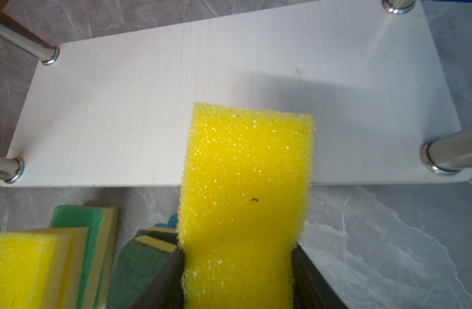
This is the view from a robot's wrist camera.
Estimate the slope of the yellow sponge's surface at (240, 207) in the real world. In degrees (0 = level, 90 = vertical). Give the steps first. Normal (right, down, forward): x=-0.02, y=-0.15, z=-0.99
Up: x=-0.19, y=-0.23, z=-0.95
Result: 11 degrees
